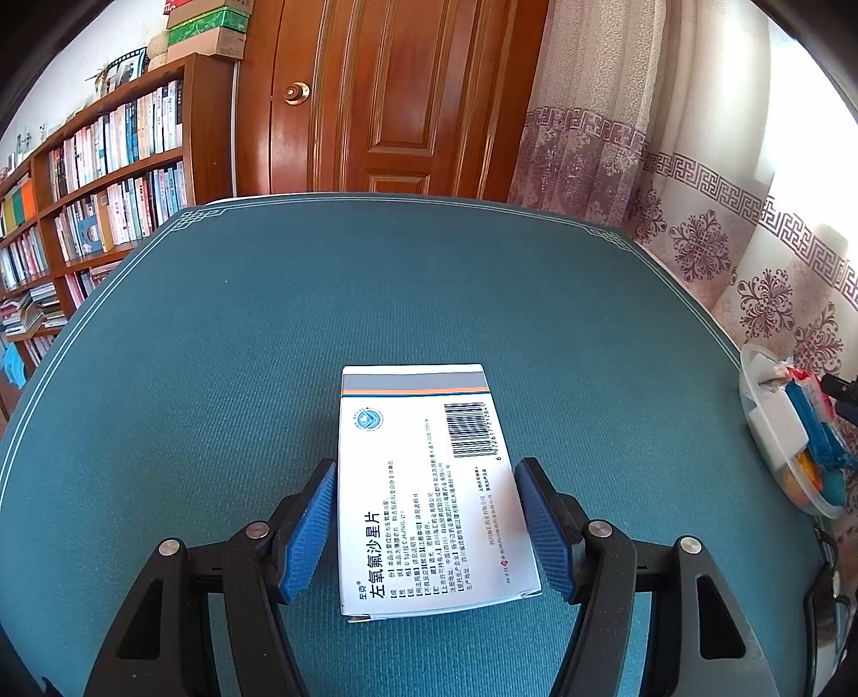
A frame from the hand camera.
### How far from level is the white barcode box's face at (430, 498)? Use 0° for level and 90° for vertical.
4°

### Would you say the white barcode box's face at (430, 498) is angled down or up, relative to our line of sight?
up

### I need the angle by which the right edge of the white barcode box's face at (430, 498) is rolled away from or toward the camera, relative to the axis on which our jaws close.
7° away from the camera

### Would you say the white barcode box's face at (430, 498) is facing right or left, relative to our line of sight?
right

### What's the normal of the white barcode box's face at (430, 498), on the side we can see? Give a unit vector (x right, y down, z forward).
(0.14, -0.68, -0.72)

